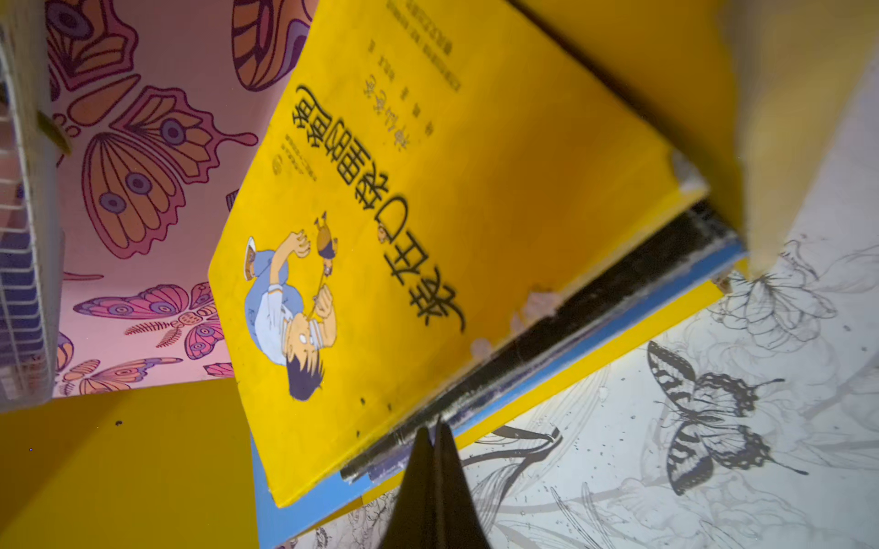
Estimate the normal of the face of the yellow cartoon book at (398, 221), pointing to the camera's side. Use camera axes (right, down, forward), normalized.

(-0.64, 0.03, -0.77)

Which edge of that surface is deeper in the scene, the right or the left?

the left edge

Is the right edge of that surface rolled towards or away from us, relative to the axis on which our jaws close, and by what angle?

towards us by 42 degrees

